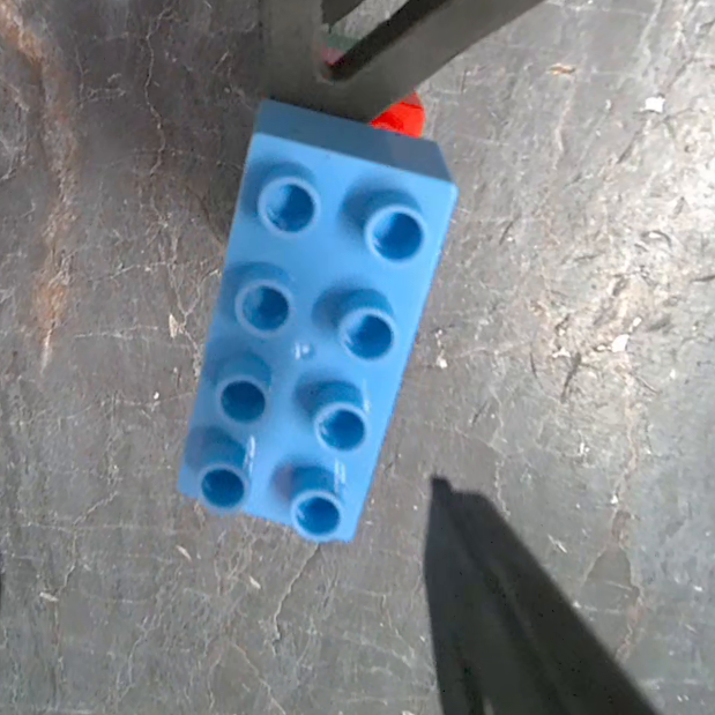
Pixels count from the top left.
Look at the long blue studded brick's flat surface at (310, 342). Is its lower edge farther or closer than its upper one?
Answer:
Farther.
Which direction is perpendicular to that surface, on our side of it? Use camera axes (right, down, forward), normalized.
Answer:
(0.03, 0.44, -0.90)
